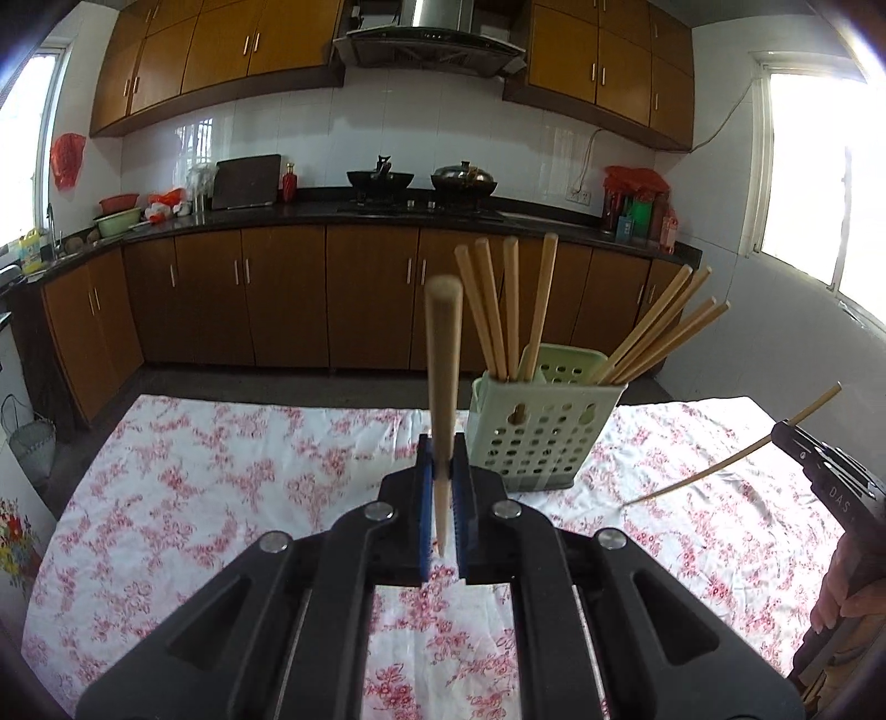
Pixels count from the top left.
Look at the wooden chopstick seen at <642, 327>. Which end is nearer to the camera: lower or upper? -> Upper.
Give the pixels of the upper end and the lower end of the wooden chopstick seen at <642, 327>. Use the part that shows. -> <690, 266> and <589, 386>
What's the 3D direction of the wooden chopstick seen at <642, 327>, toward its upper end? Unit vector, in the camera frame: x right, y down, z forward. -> x=0.27, y=-0.62, z=-0.74
